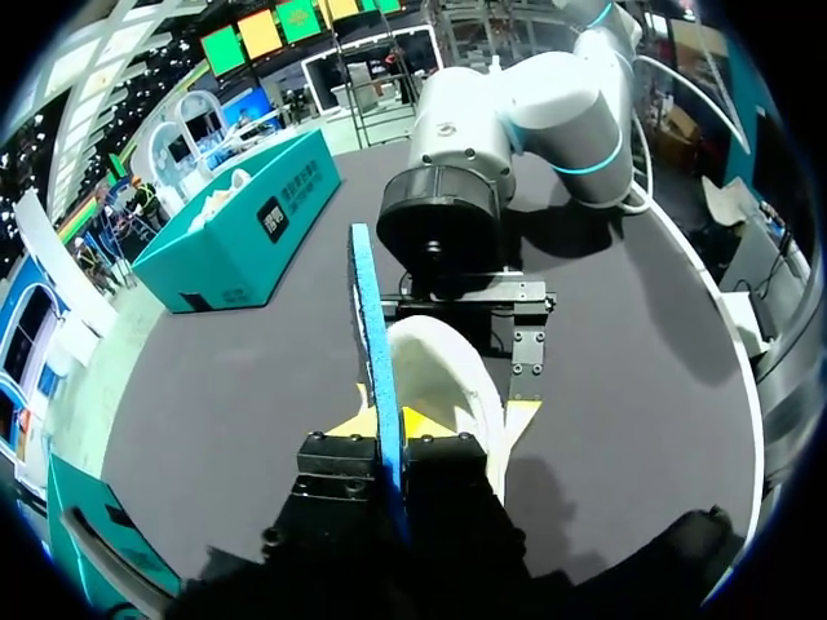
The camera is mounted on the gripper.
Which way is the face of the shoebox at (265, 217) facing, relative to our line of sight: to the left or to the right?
Right.

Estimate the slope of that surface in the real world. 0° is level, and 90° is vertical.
89 degrees.

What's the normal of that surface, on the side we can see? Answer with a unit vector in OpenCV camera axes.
x=0.97, y=-0.04, z=-0.24

